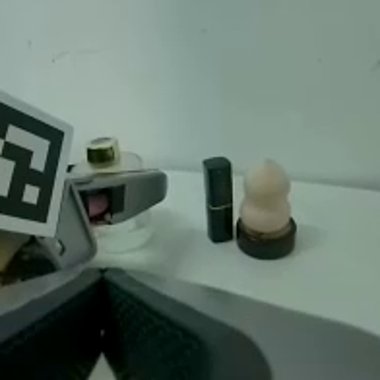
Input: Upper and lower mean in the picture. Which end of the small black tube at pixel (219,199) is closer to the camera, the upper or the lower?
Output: upper
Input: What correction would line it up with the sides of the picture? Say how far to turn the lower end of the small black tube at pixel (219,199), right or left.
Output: turn it left by 4 deg
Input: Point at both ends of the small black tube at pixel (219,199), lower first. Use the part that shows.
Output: (221,243) and (216,157)
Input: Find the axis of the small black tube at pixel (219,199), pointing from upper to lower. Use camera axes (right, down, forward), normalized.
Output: x=0.10, y=0.83, z=0.55
